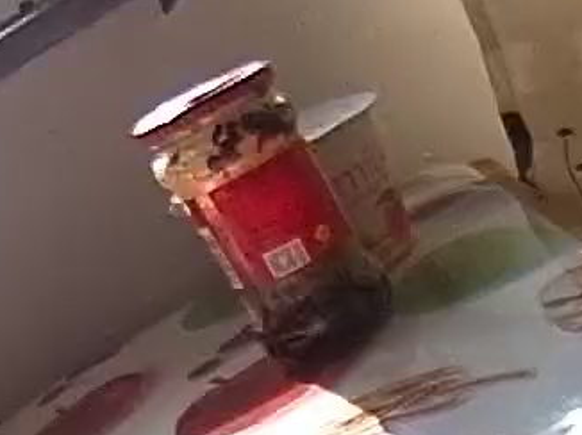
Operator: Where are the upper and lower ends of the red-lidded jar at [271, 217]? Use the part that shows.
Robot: [199, 82] and [343, 354]
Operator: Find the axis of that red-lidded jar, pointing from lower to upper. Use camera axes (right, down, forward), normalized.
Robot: (-0.44, -0.88, -0.19)
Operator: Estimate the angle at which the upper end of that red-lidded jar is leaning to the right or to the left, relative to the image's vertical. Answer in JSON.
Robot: {"direction": "left", "degrees": 28}
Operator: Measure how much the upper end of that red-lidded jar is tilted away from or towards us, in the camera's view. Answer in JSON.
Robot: {"direction": "towards", "degrees": 11}
